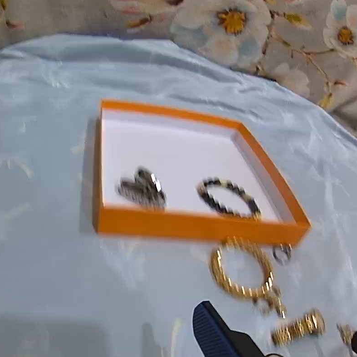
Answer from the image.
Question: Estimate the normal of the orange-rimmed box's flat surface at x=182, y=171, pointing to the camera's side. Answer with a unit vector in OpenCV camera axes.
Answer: x=0.27, y=-0.78, z=-0.57

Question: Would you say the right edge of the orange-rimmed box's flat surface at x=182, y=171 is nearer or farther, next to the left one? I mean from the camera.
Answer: farther

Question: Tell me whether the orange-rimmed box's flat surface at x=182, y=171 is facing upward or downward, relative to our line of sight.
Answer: up

